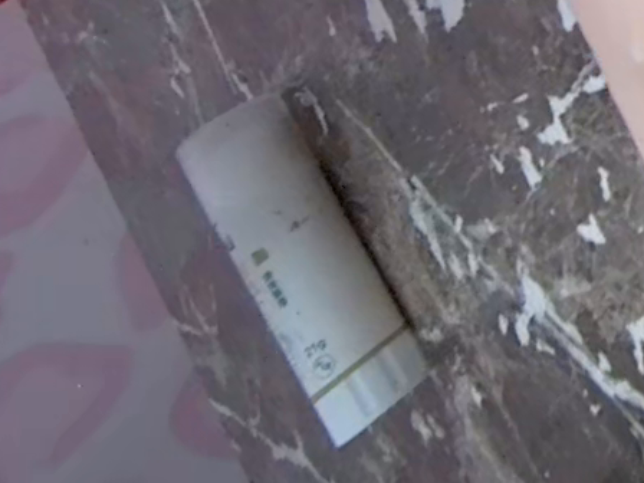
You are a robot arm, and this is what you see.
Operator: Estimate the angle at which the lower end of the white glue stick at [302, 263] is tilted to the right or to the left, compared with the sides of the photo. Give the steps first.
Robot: Ends: lower [384, 412]; upper [220, 116]
Result: right by 29°
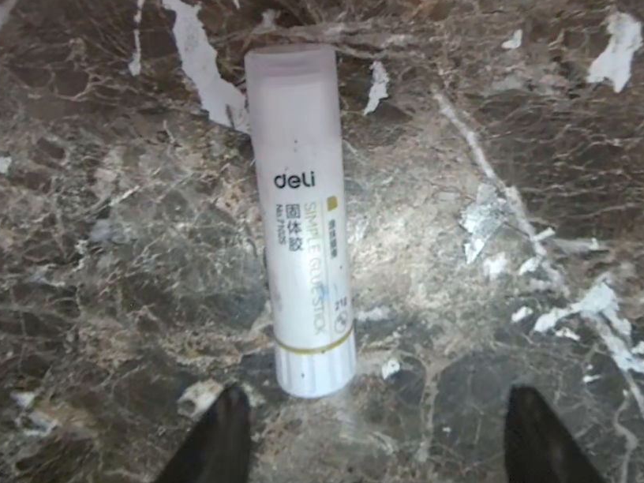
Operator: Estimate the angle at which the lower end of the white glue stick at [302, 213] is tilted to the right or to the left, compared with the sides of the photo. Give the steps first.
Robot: Ends: lower [317, 397]; upper [288, 45]
Result: right by 5°
